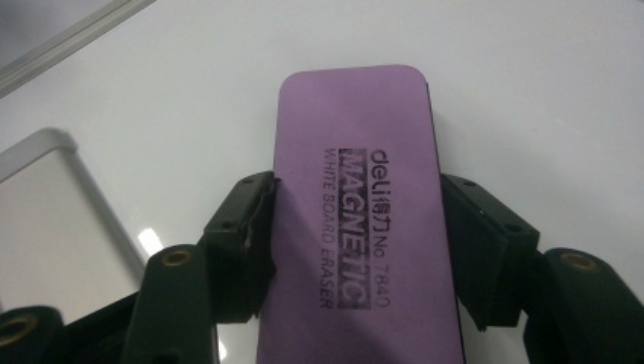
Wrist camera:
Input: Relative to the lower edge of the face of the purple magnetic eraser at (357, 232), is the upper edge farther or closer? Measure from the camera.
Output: farther
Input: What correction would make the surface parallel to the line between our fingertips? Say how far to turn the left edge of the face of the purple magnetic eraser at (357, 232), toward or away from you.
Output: turn it 8 degrees toward me
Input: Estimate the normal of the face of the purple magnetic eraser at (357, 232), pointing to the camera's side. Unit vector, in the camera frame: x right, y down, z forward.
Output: (-0.12, -0.35, -0.93)
